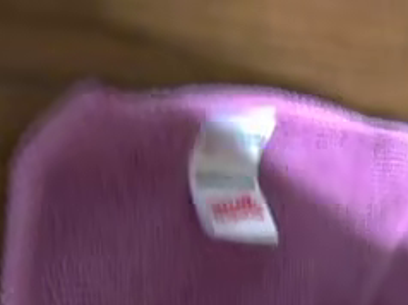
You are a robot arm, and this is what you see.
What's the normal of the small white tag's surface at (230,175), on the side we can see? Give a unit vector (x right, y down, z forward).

x=0.48, y=-0.06, z=-0.88

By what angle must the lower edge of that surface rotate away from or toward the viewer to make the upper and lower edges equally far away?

Turn it away from the viewer by 2°.

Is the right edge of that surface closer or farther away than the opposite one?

Farther away.

